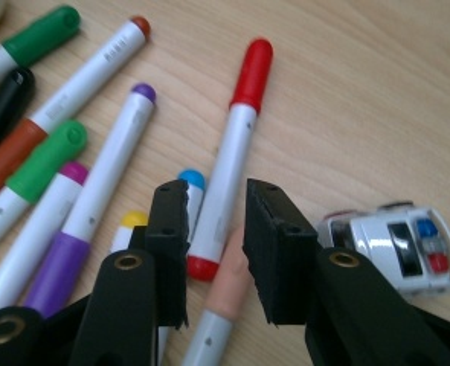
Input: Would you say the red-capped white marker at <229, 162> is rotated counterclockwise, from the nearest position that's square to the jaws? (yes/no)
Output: No.
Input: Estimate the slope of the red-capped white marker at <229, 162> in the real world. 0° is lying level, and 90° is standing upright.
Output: 1°.
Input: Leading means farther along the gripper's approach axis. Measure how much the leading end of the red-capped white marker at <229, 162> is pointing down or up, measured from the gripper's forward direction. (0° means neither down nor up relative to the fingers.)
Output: Up by 56°.
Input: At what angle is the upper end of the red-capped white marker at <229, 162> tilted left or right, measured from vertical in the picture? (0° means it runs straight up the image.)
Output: Right by 15°.
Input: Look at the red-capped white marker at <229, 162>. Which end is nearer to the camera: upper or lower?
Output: Lower.
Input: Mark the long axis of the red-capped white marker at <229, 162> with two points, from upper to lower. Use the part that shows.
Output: <263, 38> and <198, 279>
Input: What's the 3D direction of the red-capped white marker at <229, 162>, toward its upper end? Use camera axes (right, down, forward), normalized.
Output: [0.25, -0.92, 0.30]
